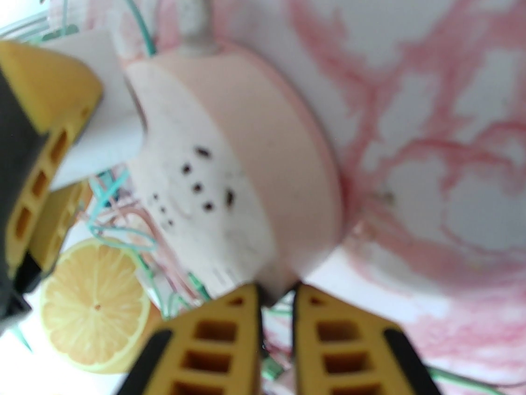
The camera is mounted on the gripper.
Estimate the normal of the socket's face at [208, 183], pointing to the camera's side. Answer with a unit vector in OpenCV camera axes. [-0.65, 0.47, -0.60]
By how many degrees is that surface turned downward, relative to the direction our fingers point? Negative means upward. 0
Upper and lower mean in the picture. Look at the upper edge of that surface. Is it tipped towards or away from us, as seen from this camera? Towards
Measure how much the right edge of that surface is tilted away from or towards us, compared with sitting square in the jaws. Towards by 38°
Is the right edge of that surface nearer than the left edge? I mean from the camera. Yes
